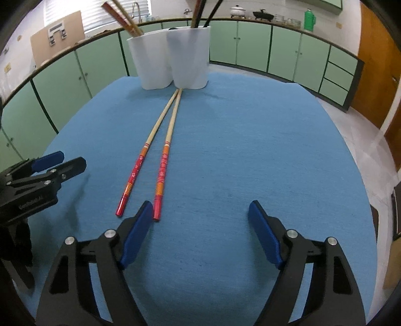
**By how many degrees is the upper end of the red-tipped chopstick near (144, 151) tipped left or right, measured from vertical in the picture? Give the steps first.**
Ends: upper (177, 89); lower (118, 216)
Result: 25° right

